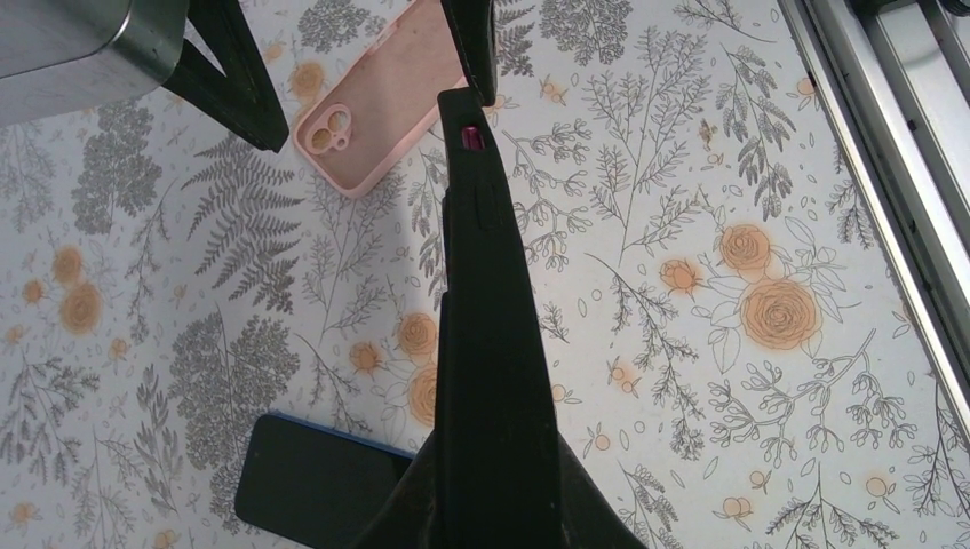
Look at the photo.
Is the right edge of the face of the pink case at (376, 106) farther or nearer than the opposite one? nearer
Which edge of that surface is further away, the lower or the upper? the upper edge
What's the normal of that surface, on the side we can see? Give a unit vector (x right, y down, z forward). x=-0.25, y=-0.17, z=-0.95
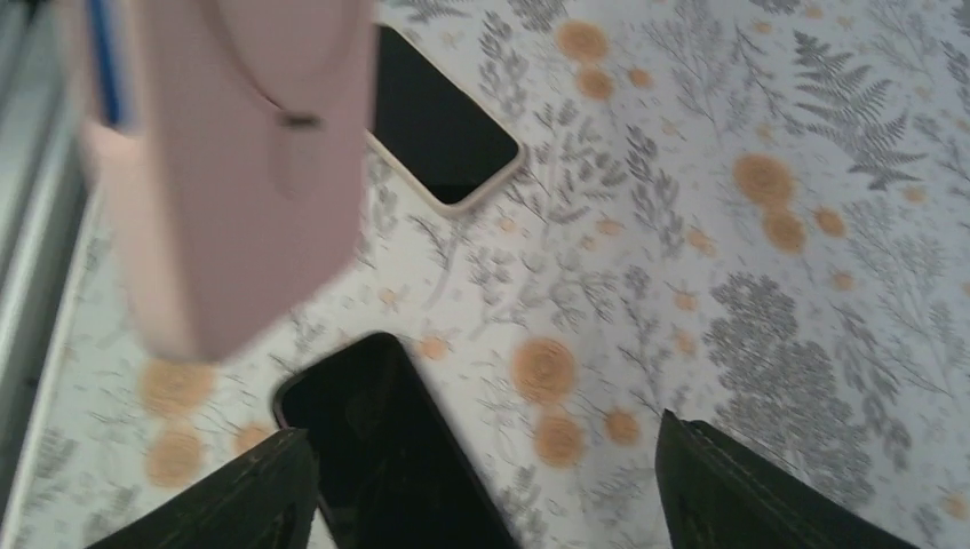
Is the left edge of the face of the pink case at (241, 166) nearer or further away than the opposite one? nearer
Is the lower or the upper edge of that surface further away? the lower edge
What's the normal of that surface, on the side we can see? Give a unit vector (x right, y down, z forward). x=0.96, y=0.20, z=-0.22
